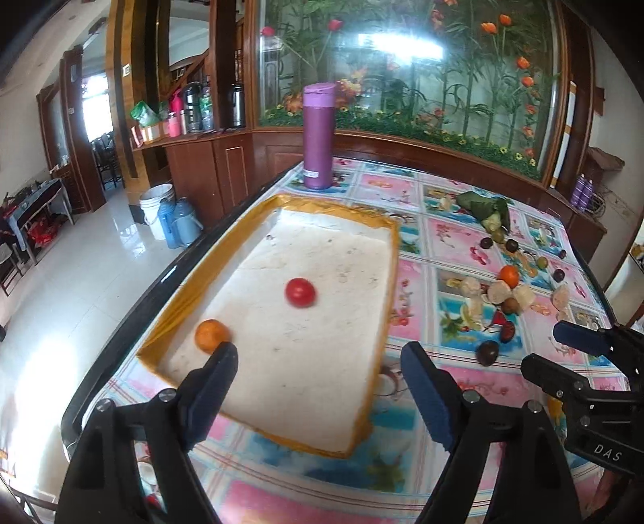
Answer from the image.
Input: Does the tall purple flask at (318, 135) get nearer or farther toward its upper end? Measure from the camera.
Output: nearer
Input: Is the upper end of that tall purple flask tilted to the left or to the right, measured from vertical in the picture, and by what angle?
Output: 0 deg
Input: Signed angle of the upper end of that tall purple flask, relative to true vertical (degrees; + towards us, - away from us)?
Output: -1
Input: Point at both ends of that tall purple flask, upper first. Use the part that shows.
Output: (318, 82) and (317, 189)
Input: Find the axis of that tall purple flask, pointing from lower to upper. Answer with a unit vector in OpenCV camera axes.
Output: (0.01, -0.78, -0.63)
